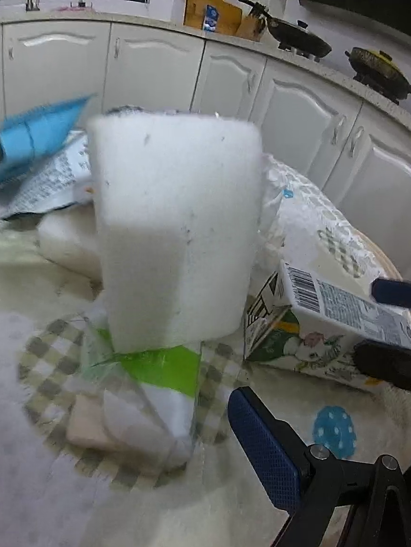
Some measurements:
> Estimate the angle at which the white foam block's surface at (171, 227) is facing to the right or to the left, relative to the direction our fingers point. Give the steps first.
Normal (right, down, forward): (0.40, 0.44, -0.80)
Fingers: (-0.33, -0.14, 0.93)
Result: 7 degrees right
